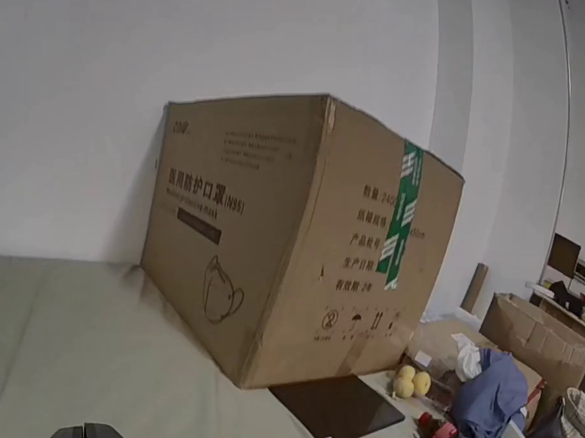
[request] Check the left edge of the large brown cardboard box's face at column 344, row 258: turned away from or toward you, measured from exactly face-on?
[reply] Toward me.
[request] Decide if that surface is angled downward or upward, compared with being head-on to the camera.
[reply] Downward.
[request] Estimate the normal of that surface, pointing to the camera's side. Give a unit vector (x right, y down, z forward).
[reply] x=0.62, y=0.26, z=-0.74
